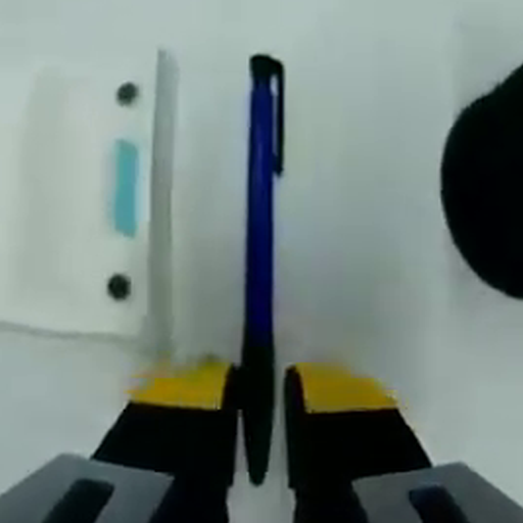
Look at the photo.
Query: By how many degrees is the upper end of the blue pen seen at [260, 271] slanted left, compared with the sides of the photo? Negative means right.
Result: -2
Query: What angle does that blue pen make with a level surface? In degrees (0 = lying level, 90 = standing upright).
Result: 2°.
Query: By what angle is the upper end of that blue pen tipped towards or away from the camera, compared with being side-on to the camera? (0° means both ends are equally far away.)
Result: Away by 3°.
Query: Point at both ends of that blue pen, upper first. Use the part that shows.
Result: [268, 55] and [253, 484]
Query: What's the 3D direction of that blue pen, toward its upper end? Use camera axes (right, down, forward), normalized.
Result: (0.04, -1.00, 0.06)
